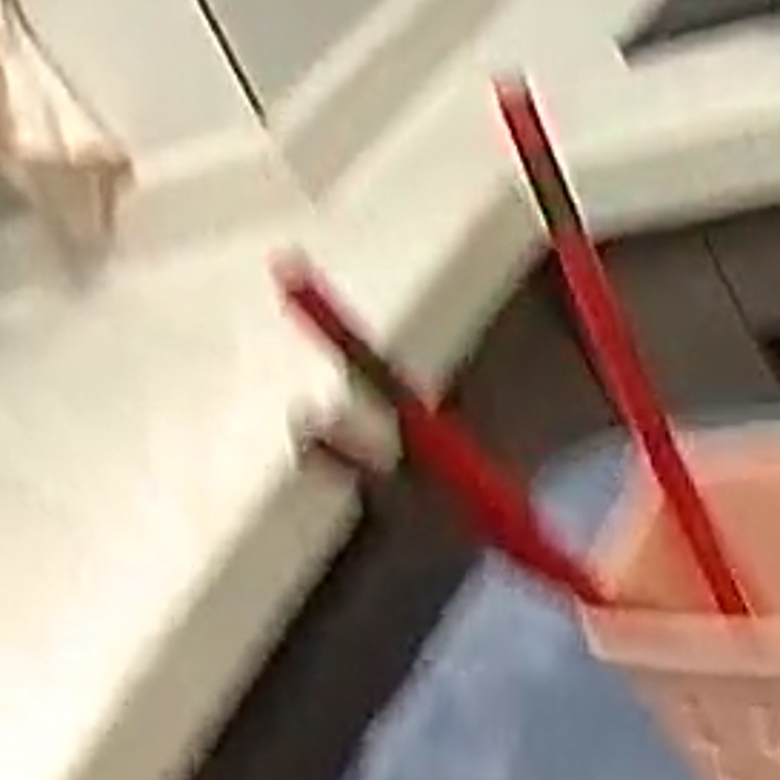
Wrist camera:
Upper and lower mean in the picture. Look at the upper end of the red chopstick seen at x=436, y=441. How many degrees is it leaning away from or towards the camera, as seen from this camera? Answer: towards by 20 degrees
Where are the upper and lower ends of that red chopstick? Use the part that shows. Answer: x=280, y=262 and x=598, y=615
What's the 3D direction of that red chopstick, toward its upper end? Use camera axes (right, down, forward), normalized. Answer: [-0.64, -0.70, -0.30]
